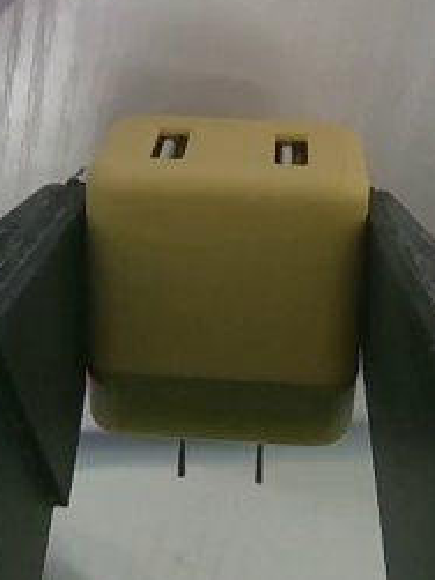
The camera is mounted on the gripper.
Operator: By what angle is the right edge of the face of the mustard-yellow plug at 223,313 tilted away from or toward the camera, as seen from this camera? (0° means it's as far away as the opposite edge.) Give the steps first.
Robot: Normal (right, down, forward): [-0.08, 0.46, -0.88]
Result: 5 deg toward the camera.
